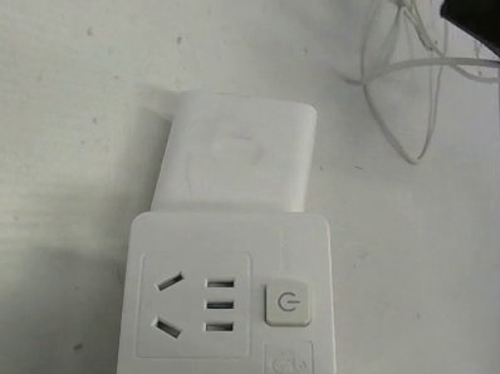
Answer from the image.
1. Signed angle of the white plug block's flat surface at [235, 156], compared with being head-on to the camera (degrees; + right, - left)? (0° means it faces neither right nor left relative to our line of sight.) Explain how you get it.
Normal (right, down, forward): (0.00, -0.60, -0.80)
Result: -1
